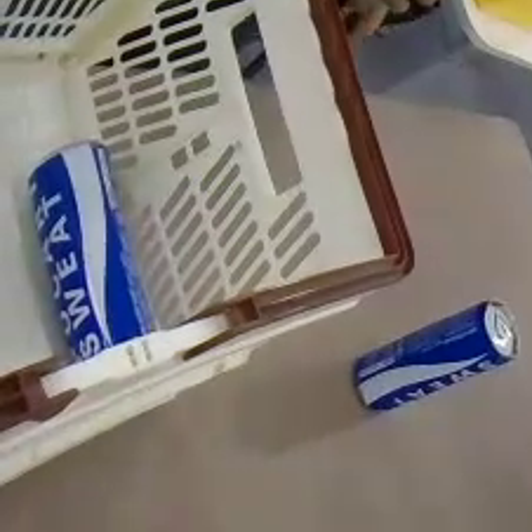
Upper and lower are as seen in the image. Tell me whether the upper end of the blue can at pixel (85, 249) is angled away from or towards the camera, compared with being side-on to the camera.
Away from the camera.
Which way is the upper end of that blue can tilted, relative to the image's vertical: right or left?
Left.
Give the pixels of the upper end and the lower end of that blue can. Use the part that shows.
(60, 150) and (115, 347)
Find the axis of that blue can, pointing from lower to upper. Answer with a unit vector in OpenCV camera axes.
x=-0.35, y=-0.93, z=0.14
